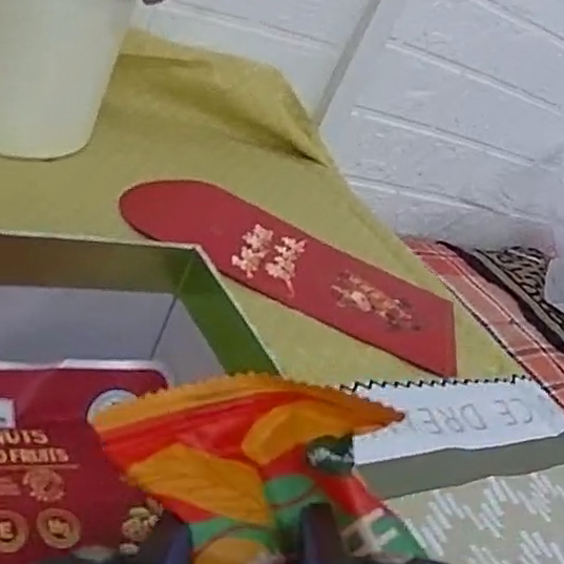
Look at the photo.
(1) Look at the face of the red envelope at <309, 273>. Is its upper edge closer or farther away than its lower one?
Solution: Farther away.
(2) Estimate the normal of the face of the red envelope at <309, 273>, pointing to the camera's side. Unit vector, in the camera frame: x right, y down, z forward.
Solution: [0.38, -0.79, -0.47]
